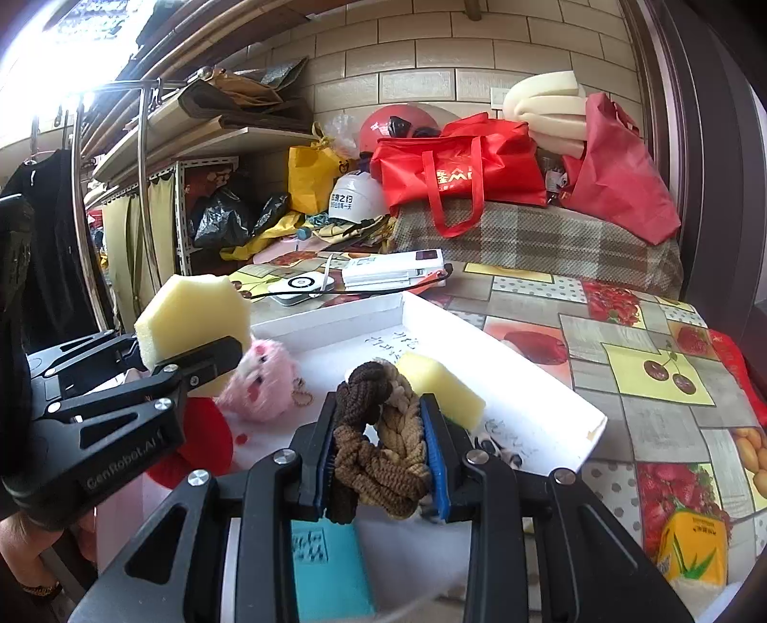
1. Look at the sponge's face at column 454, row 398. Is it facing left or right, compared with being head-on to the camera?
right
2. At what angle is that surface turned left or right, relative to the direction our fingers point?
right by 30°
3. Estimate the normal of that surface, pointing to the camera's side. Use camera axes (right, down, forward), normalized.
[0.49, -0.16, -0.86]
